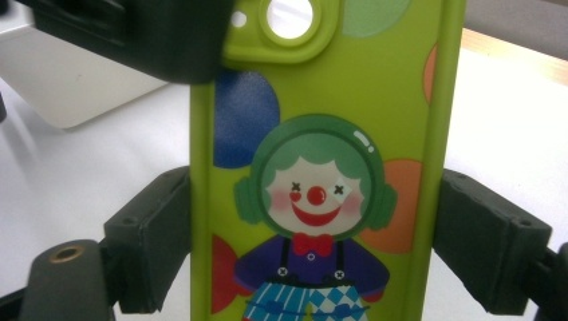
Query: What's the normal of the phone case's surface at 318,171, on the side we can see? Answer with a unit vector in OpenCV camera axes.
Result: x=-0.03, y=0.16, z=-0.99
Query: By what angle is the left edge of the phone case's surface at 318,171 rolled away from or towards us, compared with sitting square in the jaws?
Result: Away by 2°.
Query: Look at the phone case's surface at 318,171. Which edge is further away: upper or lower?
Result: Lower.
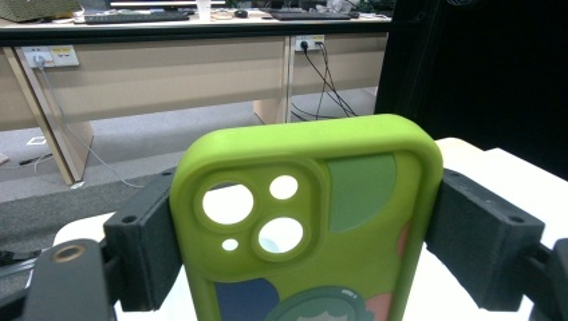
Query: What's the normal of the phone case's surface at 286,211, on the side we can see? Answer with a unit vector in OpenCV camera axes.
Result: x=0.16, y=0.39, z=-0.91
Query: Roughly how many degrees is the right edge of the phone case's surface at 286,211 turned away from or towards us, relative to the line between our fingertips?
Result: Away by 9°.
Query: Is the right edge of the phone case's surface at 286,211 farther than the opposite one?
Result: Yes.
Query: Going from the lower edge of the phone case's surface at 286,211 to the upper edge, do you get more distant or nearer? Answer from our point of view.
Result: Nearer.
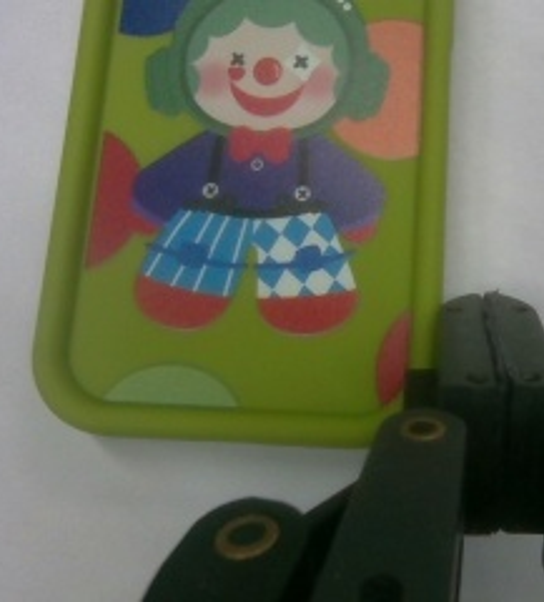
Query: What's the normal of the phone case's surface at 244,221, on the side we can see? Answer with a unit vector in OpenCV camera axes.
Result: x=-0.27, y=-0.11, z=-0.96
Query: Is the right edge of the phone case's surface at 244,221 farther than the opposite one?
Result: No.
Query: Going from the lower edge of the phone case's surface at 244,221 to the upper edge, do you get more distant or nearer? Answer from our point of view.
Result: More distant.
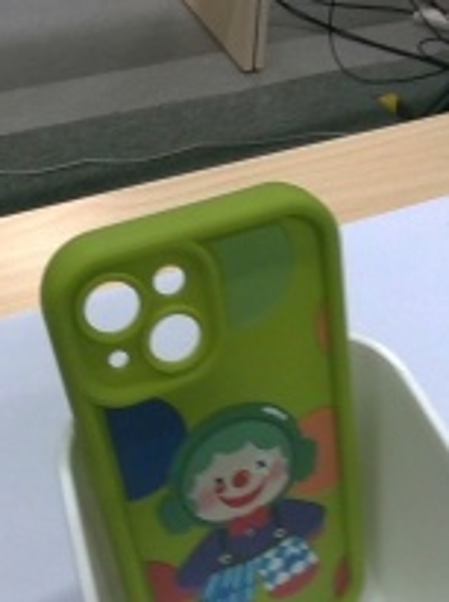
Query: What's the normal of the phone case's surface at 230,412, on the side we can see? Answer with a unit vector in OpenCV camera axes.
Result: x=0.38, y=0.39, z=-0.84
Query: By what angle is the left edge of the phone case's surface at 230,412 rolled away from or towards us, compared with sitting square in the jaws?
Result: Towards by 21°.
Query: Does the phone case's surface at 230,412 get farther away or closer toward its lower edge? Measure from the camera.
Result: Farther away.
